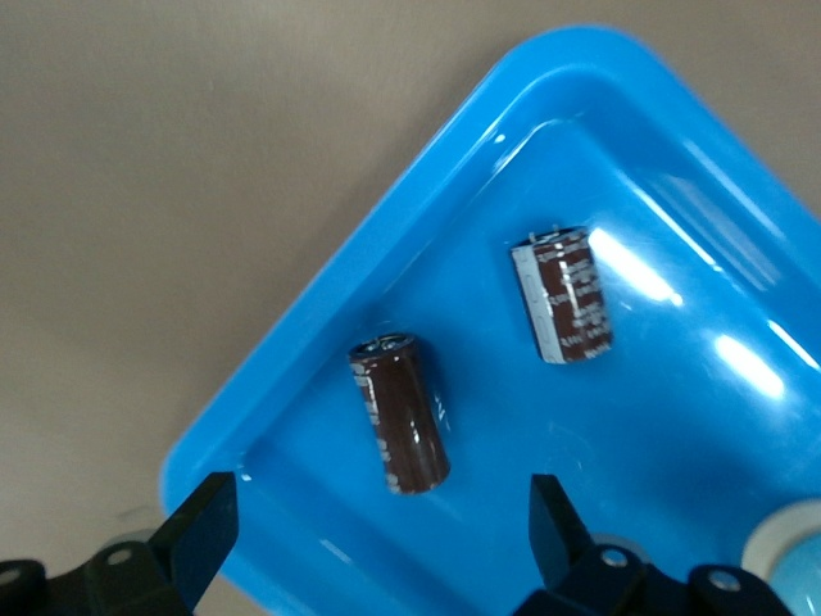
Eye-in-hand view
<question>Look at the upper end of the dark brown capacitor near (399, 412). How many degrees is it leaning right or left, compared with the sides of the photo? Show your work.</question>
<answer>Ends: upper (379, 337); lower (420, 492)
Result: 15 degrees left</answer>
